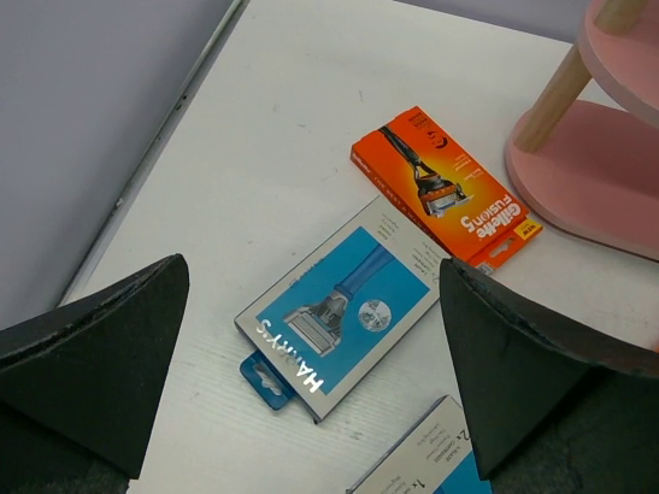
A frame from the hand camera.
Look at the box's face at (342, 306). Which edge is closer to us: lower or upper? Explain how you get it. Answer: Normal (right, down, forward): [0.05, -0.41, -0.91]
Result: lower
